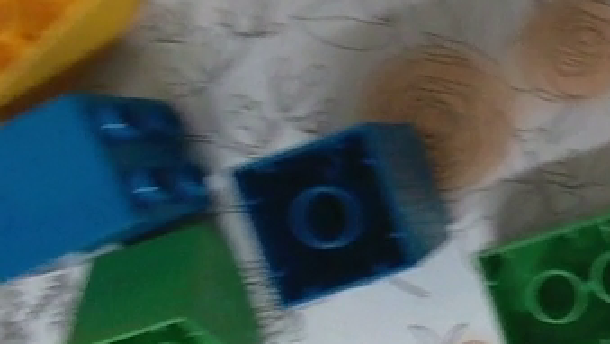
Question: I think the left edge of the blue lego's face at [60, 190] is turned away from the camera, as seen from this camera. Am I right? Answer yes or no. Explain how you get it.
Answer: Normal (right, down, forward): [-0.37, 0.06, -0.93]
Result: Yes.

